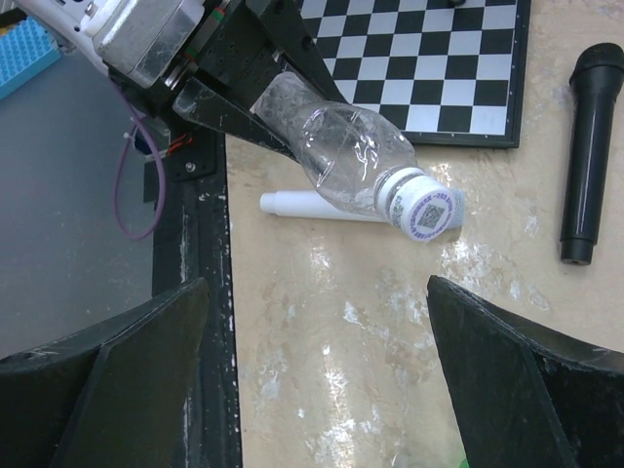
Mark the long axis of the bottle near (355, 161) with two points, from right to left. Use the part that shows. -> (443, 231) and (264, 89)
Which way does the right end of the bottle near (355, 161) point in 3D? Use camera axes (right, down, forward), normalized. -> [0.50, 0.58, -0.64]
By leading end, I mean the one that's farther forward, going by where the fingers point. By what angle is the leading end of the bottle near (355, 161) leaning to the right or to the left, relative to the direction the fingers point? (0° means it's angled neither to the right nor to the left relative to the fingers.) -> Left by 31°.
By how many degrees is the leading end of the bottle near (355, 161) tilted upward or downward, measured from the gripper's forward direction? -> Down by 7°.
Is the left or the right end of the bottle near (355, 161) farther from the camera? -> Left.
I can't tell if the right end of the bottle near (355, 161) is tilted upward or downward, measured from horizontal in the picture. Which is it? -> Down.
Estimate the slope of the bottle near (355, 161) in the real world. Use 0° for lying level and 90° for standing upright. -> 16°.
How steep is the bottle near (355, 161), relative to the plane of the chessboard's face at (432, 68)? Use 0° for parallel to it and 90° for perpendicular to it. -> 15°.
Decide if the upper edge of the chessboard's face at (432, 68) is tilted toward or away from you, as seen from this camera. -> Away.
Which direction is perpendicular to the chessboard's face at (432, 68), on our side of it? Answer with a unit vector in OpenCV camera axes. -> [-0.29, -0.31, -0.91]
